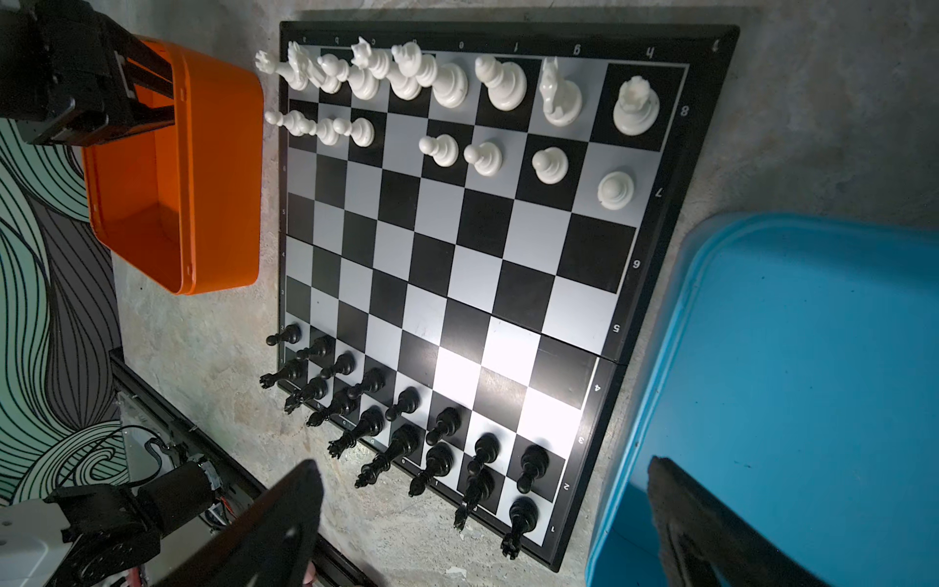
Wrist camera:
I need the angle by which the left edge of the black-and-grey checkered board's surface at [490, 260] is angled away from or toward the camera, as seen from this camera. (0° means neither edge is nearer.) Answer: 25° away
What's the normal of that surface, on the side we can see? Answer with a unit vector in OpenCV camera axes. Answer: [-0.48, 0.19, -0.86]
